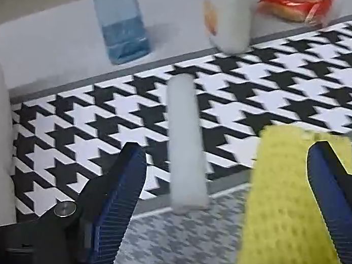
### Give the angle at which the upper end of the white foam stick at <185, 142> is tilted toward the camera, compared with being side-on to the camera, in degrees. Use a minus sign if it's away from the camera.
-29

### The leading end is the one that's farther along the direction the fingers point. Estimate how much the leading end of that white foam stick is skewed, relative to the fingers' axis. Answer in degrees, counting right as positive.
-9

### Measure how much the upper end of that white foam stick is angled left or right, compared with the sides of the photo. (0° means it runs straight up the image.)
5° left

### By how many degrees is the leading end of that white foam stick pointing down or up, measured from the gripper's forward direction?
33° up

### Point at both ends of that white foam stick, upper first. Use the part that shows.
<180, 73> and <192, 211>

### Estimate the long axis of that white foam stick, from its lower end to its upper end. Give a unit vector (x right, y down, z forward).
[-0.05, -0.87, 0.50]

